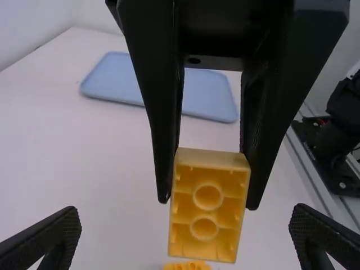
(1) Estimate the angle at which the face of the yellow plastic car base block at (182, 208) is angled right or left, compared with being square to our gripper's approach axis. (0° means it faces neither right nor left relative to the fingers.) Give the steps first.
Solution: Normal (right, down, forward): (-0.06, 0.25, -0.97)
Fingers: (0.02, -0.43, 0.90)
Result: 2 degrees left
